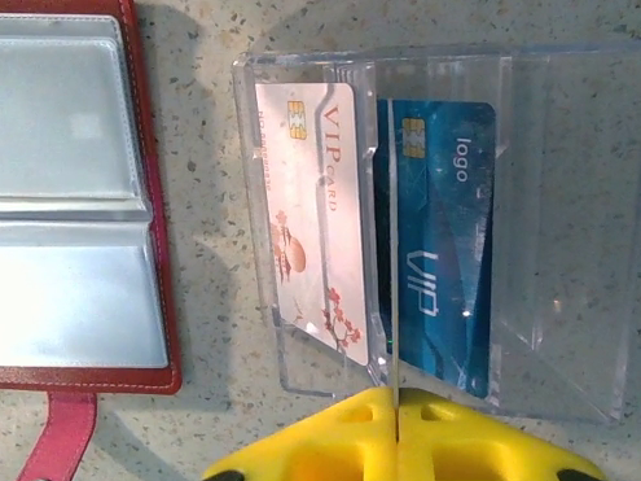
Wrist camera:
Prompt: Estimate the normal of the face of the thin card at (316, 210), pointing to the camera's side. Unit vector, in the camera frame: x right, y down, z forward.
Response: x=-0.74, y=0.25, z=-0.63

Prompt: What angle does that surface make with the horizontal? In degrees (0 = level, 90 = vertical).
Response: 39 deg.

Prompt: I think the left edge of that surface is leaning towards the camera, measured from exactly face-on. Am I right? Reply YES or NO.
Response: NO

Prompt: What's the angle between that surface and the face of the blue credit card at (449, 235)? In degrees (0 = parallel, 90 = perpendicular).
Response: 11 deg.

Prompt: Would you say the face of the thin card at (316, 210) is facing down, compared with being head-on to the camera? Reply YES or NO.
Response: YES

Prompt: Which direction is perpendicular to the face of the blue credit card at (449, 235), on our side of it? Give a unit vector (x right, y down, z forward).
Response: x=-0.60, y=0.30, z=-0.74

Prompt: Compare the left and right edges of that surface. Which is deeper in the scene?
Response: The left edge.

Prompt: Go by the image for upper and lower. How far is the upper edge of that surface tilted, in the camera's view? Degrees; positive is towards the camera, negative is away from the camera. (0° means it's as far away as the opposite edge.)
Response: 19

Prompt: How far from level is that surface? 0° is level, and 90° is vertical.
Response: 28 deg.

